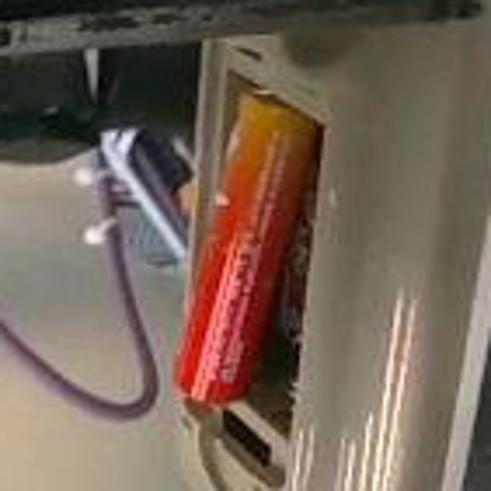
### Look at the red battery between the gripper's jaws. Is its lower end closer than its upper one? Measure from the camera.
No

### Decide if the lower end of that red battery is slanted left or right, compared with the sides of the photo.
Left

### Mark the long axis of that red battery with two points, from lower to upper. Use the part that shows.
(203,402) and (287,102)

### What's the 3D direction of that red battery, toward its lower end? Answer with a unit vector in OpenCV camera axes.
x=-0.25, y=0.88, z=0.41

